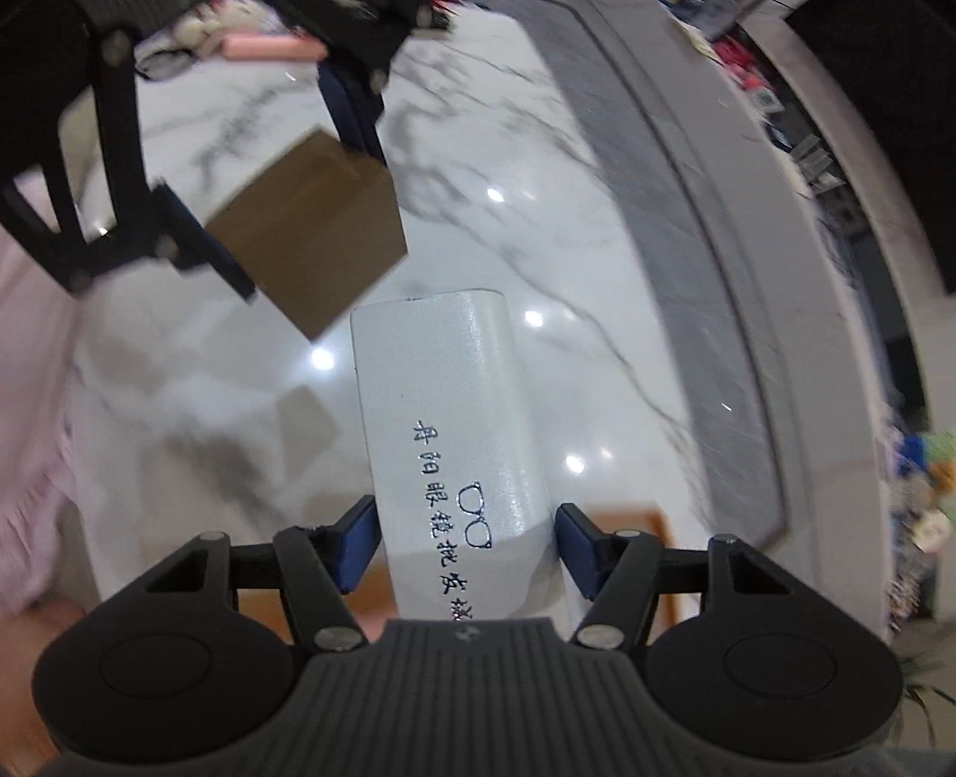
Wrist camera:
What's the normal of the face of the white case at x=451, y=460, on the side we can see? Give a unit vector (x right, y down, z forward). (0.08, -0.16, -0.98)
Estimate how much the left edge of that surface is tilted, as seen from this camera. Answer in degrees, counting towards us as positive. 1
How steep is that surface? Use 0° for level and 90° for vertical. 19 degrees.
